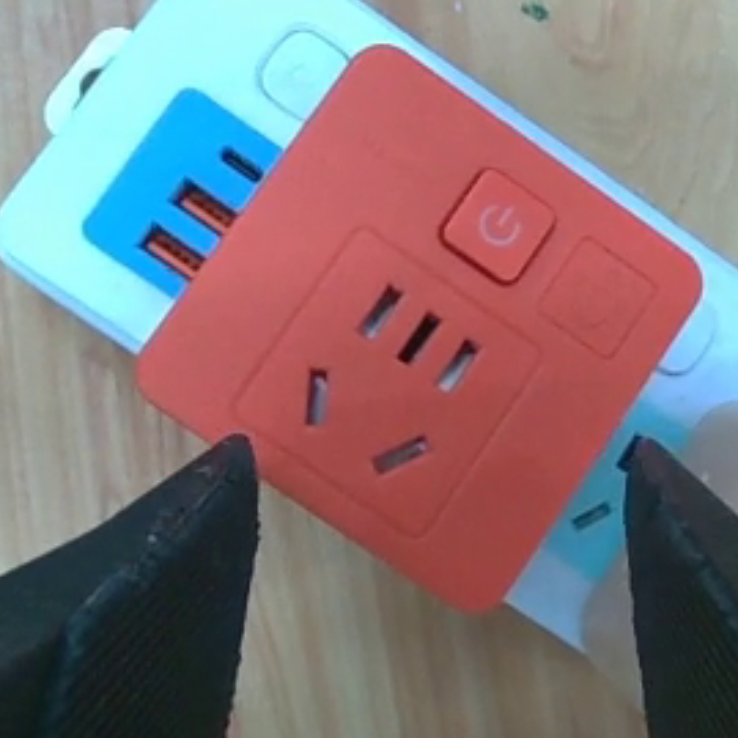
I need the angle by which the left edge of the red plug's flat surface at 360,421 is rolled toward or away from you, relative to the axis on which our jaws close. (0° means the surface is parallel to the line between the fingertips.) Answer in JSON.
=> {"direction": "toward", "degrees": 8}
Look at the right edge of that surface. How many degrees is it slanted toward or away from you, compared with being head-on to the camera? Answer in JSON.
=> {"direction": "away", "degrees": 2}
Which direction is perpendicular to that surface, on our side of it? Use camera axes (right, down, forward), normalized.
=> (0.04, -0.01, -1.00)
